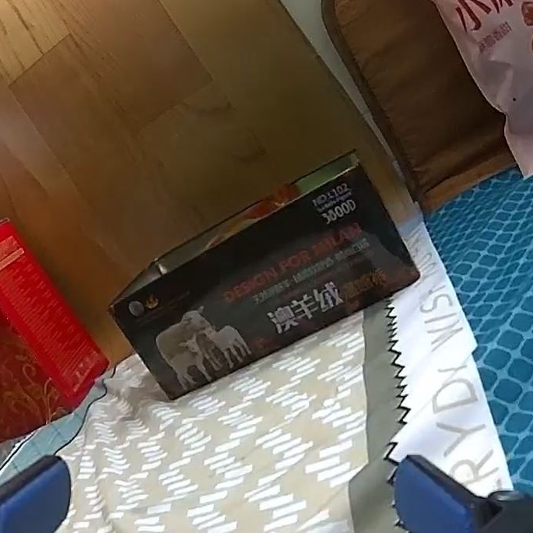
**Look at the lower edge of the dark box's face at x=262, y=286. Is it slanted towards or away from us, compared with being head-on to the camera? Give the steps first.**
Normal (right, down, forward): x=-0.12, y=0.29, z=-0.95
Result: Away

